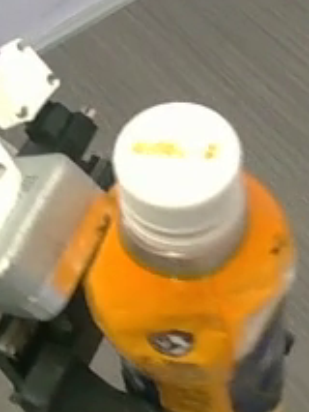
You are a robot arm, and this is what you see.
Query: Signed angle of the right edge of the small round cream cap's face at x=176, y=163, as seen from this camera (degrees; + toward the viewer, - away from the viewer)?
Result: 0
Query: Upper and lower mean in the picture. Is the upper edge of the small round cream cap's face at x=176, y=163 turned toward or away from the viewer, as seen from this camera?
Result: Away.
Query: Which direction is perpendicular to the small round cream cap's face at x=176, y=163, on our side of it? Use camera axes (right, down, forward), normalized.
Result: [-0.02, -0.48, -0.88]
